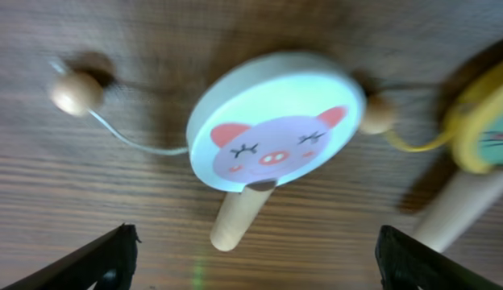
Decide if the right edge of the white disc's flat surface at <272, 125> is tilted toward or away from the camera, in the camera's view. Away from the camera.
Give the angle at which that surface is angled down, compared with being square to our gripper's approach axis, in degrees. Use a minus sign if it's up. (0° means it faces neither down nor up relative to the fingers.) 26
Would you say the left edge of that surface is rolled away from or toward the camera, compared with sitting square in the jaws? Toward the camera.
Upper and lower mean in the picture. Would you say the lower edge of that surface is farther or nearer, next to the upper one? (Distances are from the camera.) Farther.
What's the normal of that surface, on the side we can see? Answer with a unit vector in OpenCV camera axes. (0.26, 0.76, -0.60)
